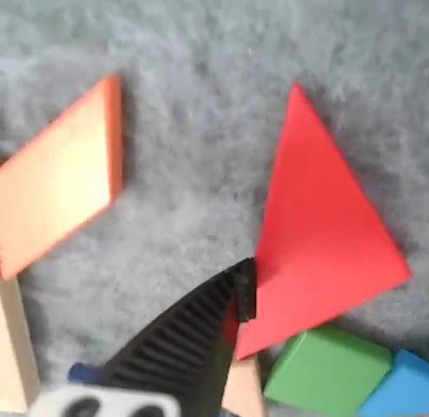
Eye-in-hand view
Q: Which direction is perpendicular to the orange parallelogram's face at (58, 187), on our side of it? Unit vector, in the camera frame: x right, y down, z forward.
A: [-0.20, 0.42, -0.88]
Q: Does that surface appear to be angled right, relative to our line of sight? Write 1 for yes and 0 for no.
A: 0
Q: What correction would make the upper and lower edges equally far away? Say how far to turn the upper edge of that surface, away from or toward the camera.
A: turn it away from the camera by 26°
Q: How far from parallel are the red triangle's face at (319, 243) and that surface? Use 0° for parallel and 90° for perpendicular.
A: 5°
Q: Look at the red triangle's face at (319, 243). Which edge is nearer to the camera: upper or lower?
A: the upper edge
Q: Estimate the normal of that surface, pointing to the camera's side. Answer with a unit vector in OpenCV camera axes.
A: [-0.27, 0.39, -0.88]
